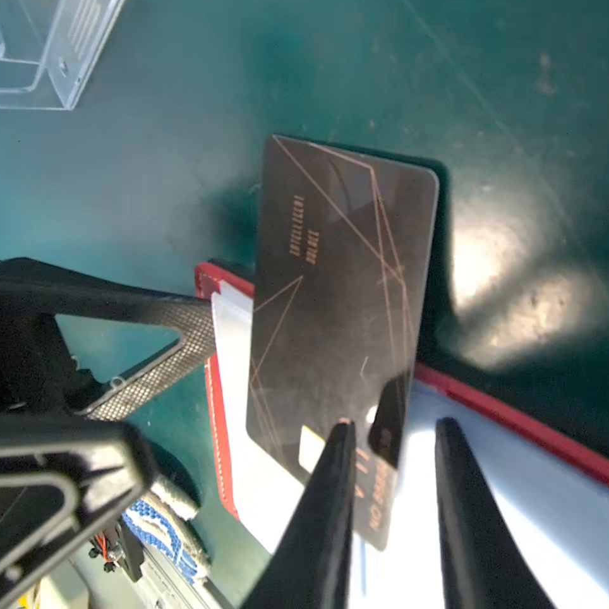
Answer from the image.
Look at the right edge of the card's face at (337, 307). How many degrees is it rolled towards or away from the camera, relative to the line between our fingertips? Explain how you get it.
Normal (right, down, forward): (-0.70, 0.29, -0.65)
Line between the fingertips: (0.98, 0.03, -0.18)
Result: 34 deg towards the camera
